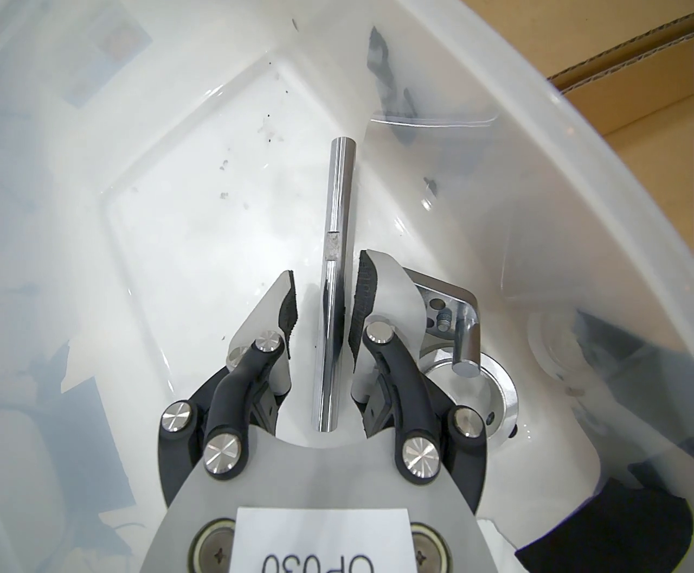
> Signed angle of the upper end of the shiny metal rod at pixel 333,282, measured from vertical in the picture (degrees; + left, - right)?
-4
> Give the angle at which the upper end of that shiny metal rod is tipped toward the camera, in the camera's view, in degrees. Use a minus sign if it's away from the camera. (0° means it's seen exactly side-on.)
-3
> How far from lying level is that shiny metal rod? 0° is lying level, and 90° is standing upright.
0°
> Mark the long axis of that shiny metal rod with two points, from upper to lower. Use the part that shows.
342,136 and 321,431
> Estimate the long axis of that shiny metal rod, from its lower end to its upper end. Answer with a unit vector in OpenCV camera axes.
[0.07, -1.00, 0.03]
